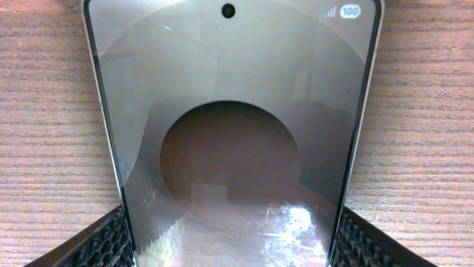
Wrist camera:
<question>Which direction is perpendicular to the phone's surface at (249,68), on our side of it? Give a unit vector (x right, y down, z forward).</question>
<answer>[0.01, 0.46, -0.89]</answer>
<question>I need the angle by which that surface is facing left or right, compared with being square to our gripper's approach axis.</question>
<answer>1° right.</answer>
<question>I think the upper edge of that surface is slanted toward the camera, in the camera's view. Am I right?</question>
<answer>Yes.</answer>
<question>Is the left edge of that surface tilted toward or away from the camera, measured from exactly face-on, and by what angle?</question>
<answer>4° toward.</answer>
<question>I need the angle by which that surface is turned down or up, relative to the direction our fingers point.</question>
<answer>1° down.</answer>
